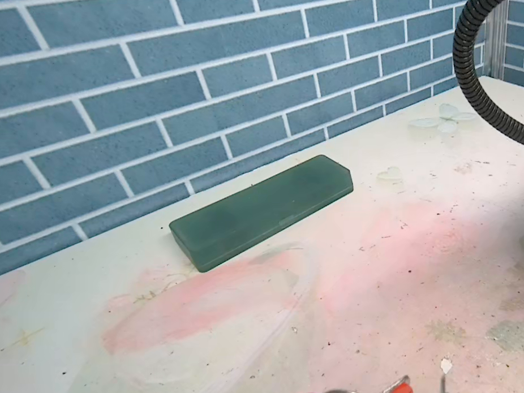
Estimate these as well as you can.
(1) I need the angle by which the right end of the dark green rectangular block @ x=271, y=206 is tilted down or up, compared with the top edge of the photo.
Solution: up by 29°
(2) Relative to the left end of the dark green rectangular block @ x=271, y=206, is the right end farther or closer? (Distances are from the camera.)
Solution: farther
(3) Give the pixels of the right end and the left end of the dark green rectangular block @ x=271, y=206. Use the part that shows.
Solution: x=346, y=165 and x=184, y=253
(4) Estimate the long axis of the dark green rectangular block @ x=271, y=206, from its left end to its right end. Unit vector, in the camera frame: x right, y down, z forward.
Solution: (0.84, -0.45, 0.29)
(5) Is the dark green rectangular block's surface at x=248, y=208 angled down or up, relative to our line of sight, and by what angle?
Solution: up by 51°
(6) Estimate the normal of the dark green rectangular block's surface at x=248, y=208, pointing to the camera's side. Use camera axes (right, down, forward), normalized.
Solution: (-0.21, -0.78, -0.59)
